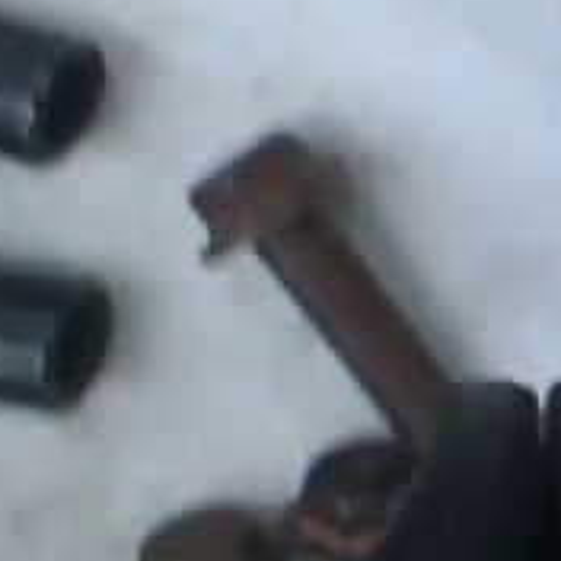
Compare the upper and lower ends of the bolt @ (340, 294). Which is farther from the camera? the lower end
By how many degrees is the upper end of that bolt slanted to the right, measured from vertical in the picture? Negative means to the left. -38
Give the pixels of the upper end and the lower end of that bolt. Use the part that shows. (233, 158) and (448, 431)
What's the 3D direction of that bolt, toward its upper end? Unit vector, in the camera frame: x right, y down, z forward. (-0.61, -0.77, -0.15)
